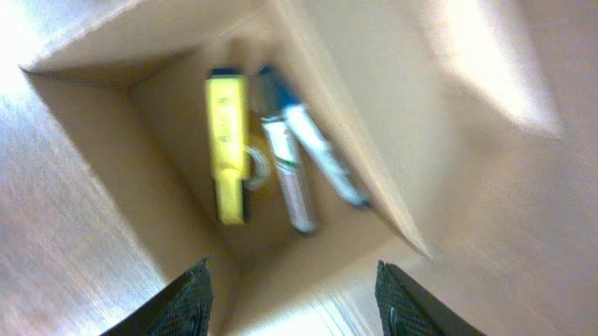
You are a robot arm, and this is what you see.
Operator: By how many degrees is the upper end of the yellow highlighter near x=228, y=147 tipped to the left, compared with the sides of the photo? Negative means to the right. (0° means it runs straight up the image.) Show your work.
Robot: Ends: upper x=225, y=68; lower x=231, y=224
Result: 2
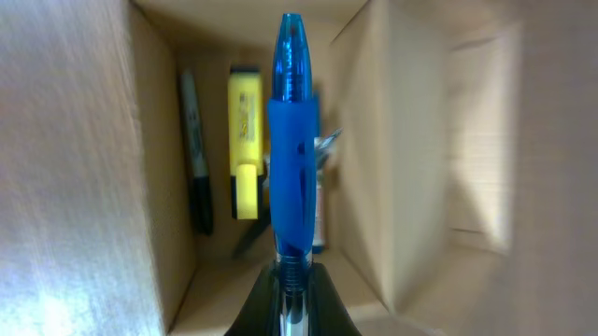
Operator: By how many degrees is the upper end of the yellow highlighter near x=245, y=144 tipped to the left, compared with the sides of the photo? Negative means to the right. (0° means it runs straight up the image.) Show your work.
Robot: Ends: upper x=243, y=67; lower x=247, y=219
Result: 1
